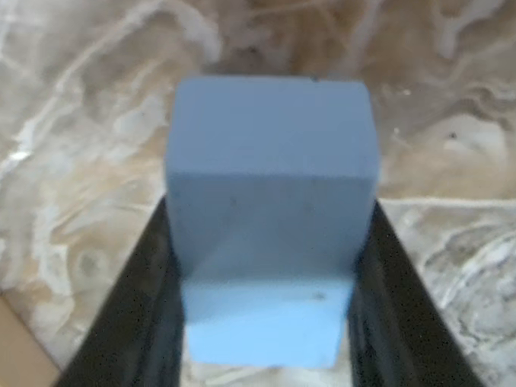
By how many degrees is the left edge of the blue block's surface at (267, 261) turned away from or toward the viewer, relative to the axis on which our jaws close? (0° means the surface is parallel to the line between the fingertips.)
0 deg

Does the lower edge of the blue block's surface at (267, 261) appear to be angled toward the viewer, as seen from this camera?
No

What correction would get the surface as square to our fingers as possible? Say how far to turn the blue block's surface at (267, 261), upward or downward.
Turn it 4 deg up

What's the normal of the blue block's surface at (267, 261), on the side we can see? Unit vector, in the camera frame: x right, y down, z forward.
[-0.02, 0.83, -0.55]

